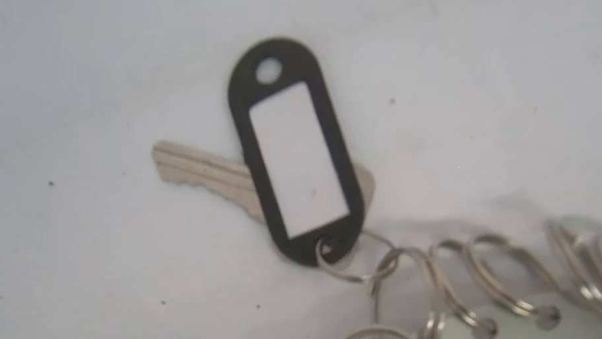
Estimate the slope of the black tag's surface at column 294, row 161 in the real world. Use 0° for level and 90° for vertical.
1 degree
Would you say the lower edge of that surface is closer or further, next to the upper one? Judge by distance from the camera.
closer
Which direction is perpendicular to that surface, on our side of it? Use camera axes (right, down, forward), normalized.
(-0.11, -0.30, -0.95)
